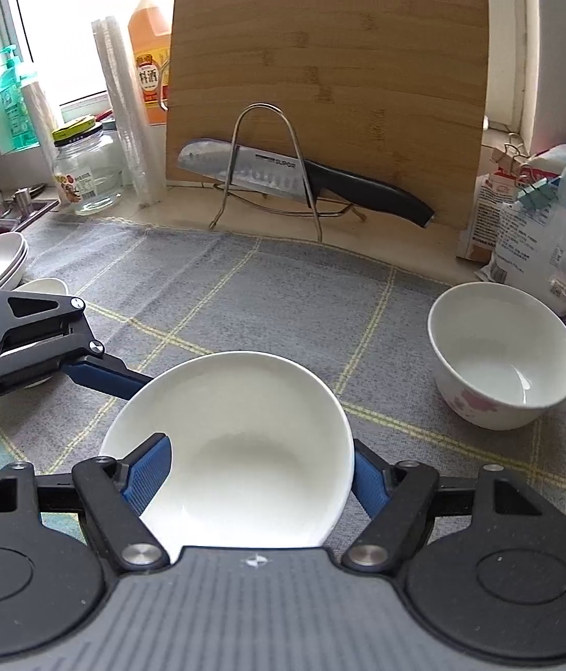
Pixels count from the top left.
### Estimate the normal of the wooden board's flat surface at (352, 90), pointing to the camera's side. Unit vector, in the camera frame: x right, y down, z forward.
(-0.46, 0.38, -0.80)

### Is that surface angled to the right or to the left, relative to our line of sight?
left

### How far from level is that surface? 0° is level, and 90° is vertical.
70 degrees

